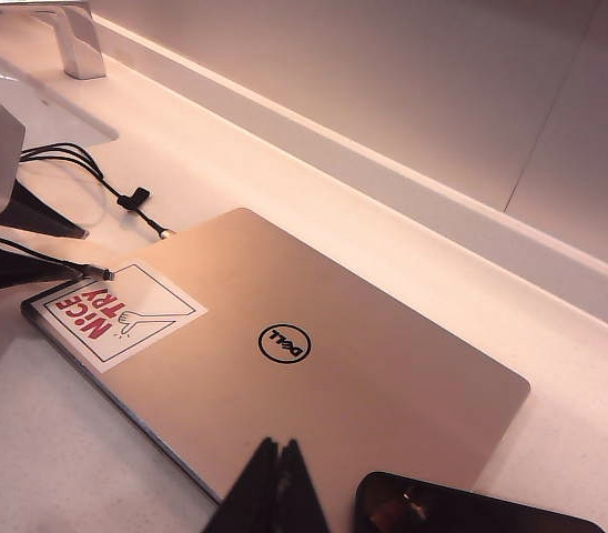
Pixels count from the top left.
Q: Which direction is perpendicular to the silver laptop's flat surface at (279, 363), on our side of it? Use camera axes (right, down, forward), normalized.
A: (0.14, -0.78, -0.61)
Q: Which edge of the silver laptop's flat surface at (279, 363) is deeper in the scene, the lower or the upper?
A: upper
